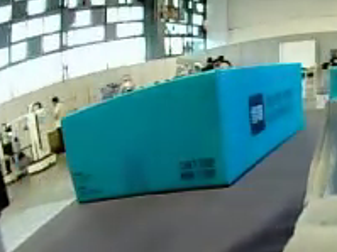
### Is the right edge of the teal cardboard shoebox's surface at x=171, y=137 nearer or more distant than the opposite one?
nearer

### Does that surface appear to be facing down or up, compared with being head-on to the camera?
down

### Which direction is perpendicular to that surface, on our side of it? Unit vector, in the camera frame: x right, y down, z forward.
[-0.55, 0.22, -0.81]

